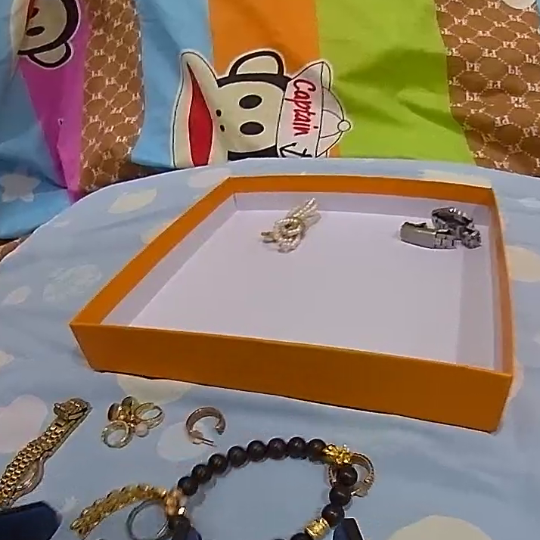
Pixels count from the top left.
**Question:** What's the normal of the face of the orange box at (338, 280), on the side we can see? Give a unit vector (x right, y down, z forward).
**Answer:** x=-0.16, y=-0.85, z=-0.50

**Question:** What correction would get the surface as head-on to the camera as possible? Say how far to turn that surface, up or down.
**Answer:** Turn it down by 57°

